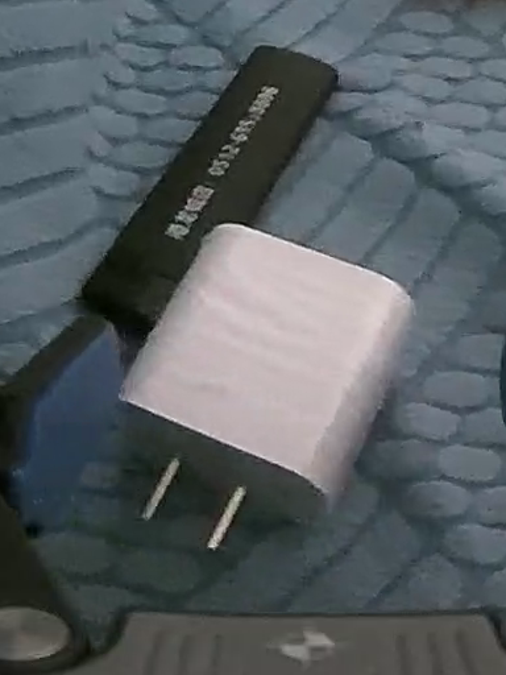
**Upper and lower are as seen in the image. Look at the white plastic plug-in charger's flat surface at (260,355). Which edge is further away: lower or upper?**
upper

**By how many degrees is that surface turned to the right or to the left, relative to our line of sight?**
2 deg right

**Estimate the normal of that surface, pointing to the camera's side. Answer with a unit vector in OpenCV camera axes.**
x=0.03, y=-0.44, z=-0.90

